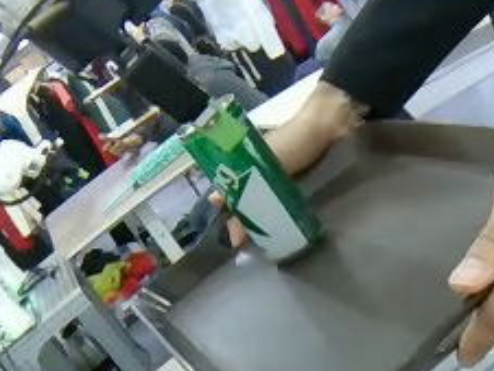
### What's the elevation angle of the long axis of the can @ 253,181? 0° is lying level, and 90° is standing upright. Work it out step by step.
Ends: upper 201,110; lower 305,252
Axis, lower to upper (right, down, forward): (-0.52, -0.72, -0.46)
Up: (-0.53, -0.82, -0.23)
Result: 75°.

